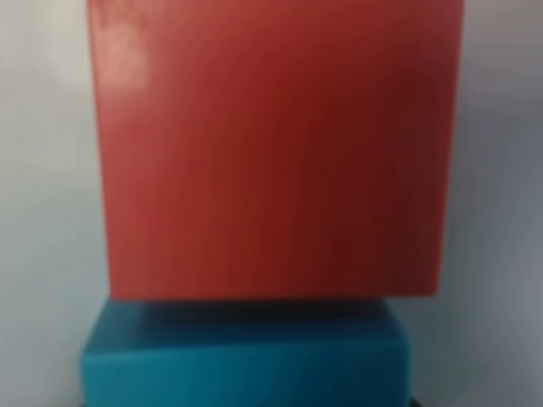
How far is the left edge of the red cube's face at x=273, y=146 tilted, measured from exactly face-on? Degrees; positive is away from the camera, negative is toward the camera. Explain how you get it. Normal (right, down, forward): x=0.13, y=0.21, z=-0.97
Result: -7
